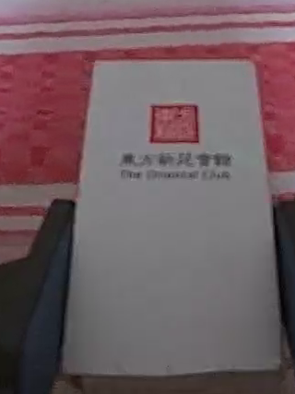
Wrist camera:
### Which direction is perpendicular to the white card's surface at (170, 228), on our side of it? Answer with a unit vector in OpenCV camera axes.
[-0.04, -0.49, -0.87]

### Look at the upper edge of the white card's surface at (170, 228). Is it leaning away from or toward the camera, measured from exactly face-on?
away from the camera

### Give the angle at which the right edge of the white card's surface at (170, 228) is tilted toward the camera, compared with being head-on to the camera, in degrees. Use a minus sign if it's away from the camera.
0

